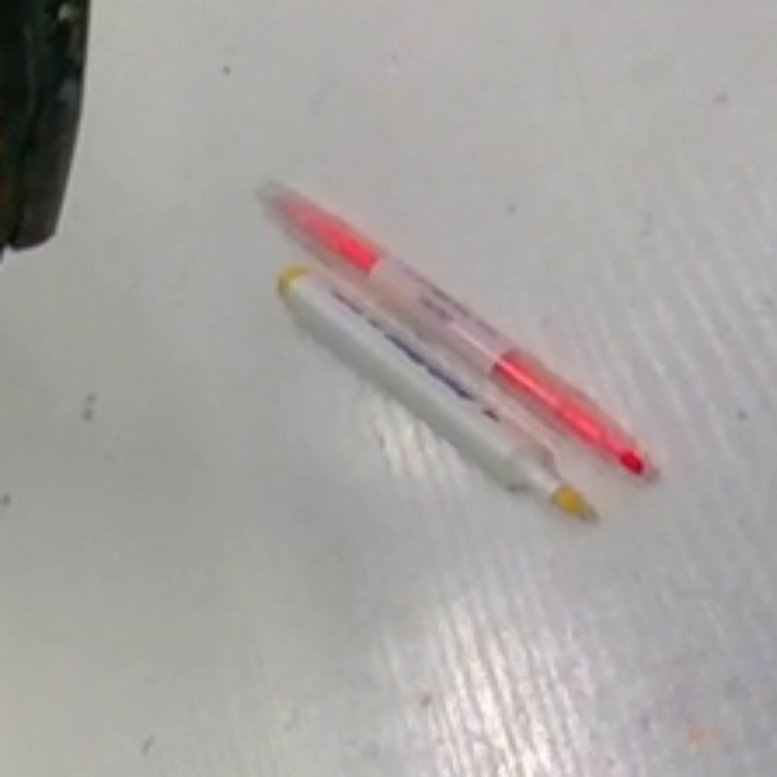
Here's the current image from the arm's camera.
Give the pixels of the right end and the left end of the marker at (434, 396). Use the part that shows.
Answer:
(592, 522) and (281, 275)
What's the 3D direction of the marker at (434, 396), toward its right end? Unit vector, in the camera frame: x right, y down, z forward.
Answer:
x=0.62, y=0.53, z=-0.58
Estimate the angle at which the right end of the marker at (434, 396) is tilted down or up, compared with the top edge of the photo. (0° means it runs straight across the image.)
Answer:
38 degrees down
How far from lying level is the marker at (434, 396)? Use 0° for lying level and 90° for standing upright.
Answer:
2 degrees
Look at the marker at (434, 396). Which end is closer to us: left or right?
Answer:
the right end
